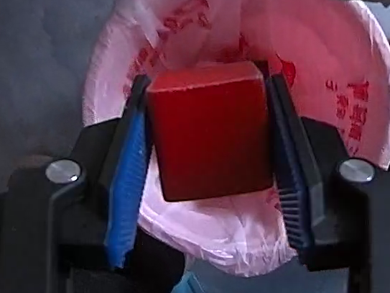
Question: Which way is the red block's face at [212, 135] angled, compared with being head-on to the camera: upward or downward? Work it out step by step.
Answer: Normal (right, down, forward): x=0.03, y=0.34, z=-0.94
Result: Down.

